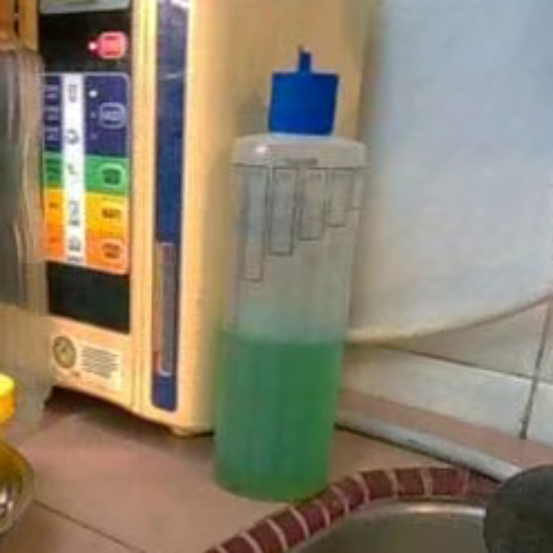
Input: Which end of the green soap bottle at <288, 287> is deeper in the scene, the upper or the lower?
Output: lower
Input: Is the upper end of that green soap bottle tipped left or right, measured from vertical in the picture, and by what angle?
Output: 6° right
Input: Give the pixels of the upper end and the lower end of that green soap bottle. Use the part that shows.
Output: <312, 54> and <267, 500>
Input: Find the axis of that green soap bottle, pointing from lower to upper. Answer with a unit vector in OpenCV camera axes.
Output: [0.08, -0.98, -0.15]
